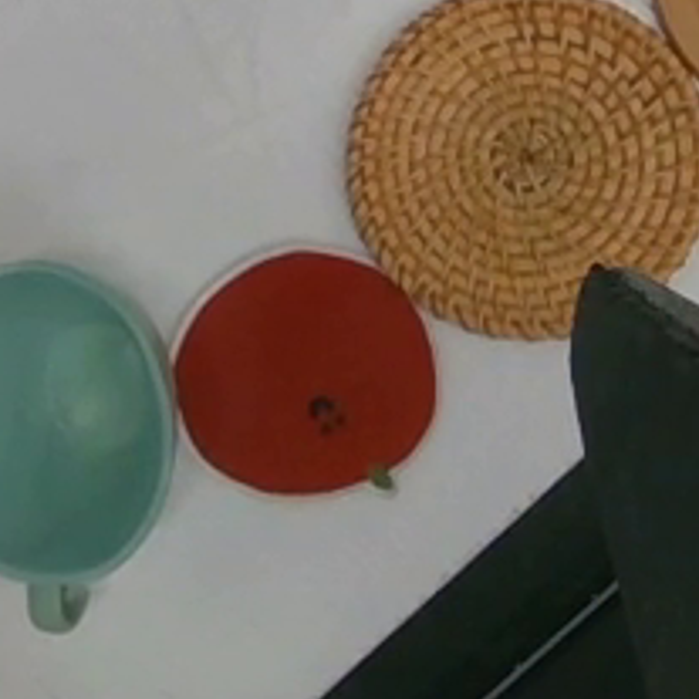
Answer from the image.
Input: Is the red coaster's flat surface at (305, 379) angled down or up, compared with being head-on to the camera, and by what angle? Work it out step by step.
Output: Normal (right, down, forward): (-0.19, 0.18, -0.97)
Result: 12 degrees down.
